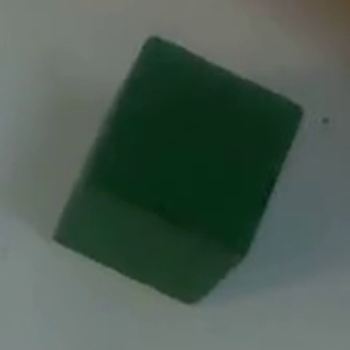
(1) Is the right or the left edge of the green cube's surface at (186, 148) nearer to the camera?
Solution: Left
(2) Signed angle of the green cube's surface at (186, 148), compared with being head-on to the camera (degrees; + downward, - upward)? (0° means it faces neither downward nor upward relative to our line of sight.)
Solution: -23
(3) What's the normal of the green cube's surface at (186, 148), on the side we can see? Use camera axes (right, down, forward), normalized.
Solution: [0.24, -0.36, -0.90]
